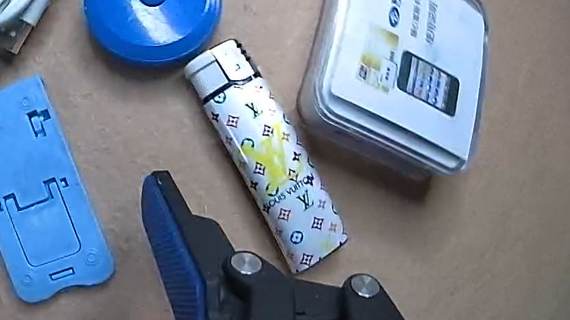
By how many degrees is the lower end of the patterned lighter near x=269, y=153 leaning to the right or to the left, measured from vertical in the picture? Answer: 28° right
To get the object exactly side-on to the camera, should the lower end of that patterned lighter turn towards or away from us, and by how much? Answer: Turn it 3° towards us
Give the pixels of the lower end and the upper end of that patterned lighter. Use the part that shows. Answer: x=322, y=259 and x=208, y=49
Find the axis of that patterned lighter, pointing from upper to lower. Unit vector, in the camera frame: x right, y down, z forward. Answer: (0.50, 0.86, 0.07)
